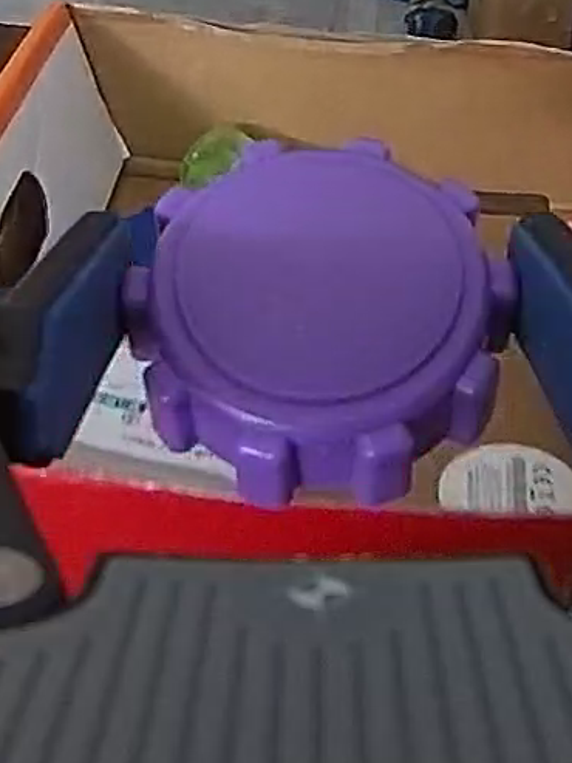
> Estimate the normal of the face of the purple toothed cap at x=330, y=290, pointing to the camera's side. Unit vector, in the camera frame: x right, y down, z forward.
(-0.05, -0.51, -0.86)
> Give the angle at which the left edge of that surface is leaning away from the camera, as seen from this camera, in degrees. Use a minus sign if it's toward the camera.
2
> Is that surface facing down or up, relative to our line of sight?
Up.
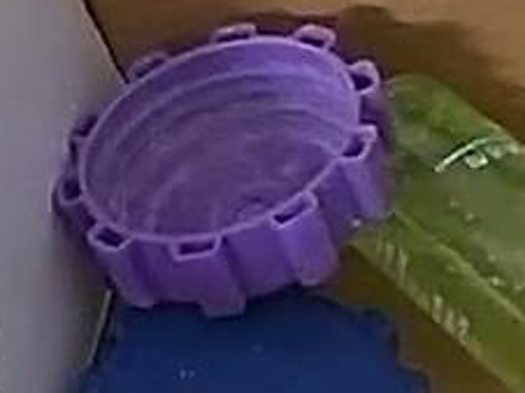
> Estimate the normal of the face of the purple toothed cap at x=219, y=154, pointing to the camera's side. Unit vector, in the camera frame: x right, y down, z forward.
(-0.29, -0.66, -0.69)
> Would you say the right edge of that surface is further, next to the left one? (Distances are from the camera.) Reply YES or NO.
NO
